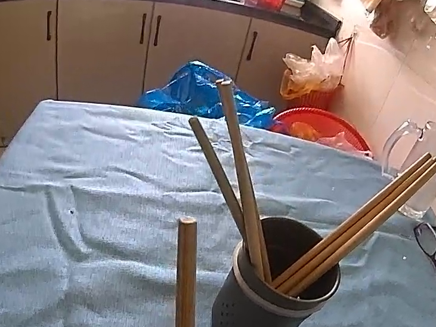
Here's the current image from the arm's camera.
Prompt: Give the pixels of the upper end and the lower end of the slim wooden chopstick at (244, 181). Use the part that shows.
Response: (223, 79) and (261, 284)

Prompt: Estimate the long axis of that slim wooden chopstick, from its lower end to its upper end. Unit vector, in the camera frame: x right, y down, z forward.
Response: (-0.20, -0.91, -0.36)

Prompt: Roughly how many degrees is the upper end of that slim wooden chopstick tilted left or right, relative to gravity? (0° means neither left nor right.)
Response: 28° left

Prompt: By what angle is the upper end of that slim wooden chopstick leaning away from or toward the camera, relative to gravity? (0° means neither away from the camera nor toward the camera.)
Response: 6° away

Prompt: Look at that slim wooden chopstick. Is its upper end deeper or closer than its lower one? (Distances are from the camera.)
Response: closer

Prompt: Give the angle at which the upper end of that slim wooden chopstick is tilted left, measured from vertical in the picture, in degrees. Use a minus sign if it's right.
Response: 11

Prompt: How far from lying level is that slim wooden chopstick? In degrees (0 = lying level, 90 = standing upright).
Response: 62°

